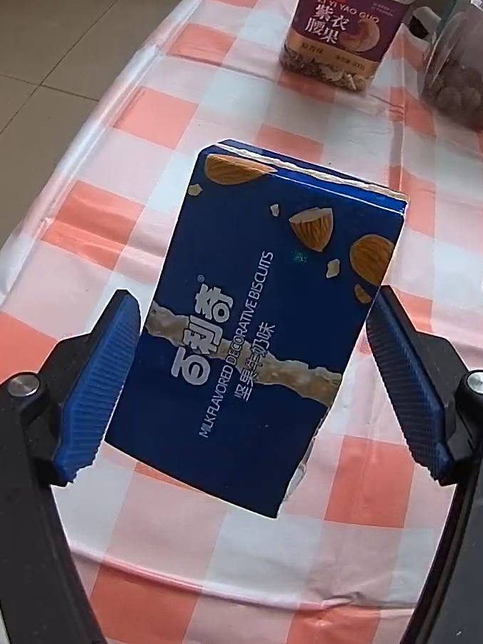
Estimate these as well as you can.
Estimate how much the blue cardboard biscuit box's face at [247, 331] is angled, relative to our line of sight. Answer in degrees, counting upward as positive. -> -13
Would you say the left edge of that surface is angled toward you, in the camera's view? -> no
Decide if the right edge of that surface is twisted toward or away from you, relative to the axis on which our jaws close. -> toward
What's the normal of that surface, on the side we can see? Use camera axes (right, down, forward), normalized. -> [-0.21, 0.20, -0.96]
